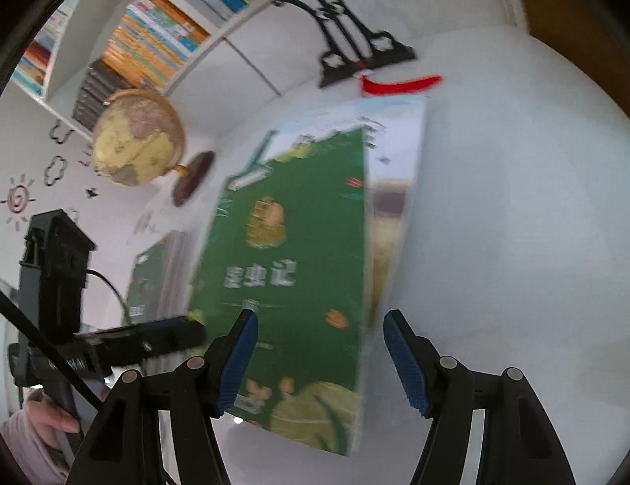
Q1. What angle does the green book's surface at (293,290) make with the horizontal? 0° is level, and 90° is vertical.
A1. 1°

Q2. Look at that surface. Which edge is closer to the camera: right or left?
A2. Right

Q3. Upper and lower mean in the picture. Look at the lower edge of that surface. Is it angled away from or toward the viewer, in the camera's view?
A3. Toward

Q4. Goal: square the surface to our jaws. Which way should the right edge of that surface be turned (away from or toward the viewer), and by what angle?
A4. Turn it 30° away from the viewer

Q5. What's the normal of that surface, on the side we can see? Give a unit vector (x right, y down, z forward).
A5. [-0.51, -0.43, -0.75]

